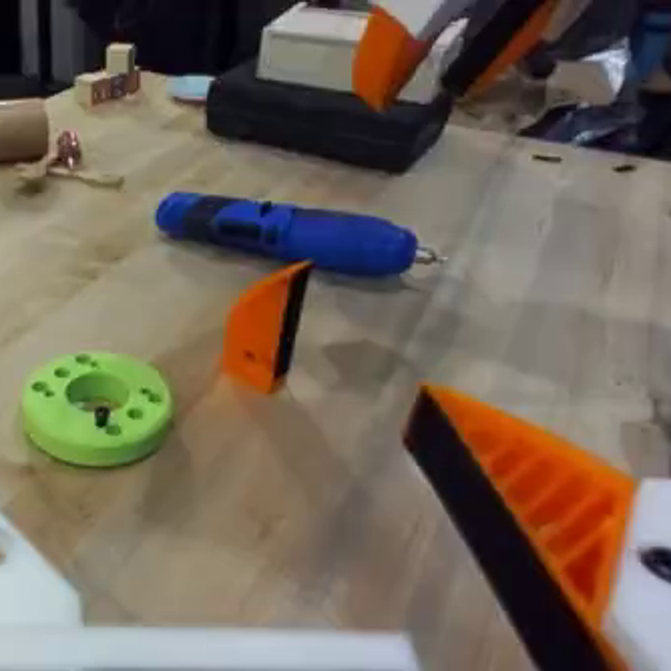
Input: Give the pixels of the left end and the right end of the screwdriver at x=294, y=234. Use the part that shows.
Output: x=157, y=212 and x=444, y=260
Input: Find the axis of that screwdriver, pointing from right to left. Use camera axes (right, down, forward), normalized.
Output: (-0.97, -0.23, 0.11)
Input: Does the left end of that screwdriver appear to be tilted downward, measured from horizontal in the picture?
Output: Nope
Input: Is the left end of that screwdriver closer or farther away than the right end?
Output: Farther away
